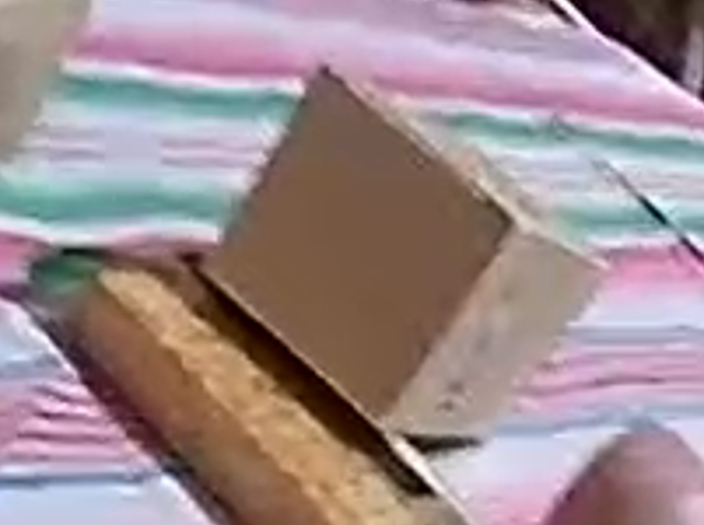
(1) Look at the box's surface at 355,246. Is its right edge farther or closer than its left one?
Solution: Closer.
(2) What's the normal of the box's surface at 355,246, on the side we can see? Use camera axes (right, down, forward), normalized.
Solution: [-0.30, -0.07, -0.95]
